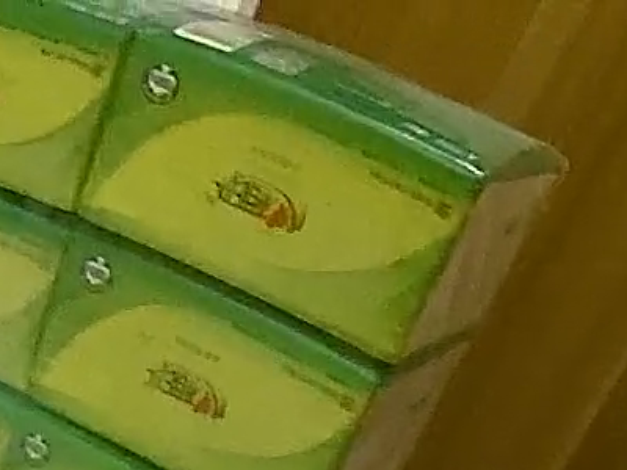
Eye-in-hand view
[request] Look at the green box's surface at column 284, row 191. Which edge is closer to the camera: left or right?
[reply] Right.
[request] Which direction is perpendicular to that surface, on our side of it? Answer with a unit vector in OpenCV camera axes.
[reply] (-0.39, 0.10, -0.92)
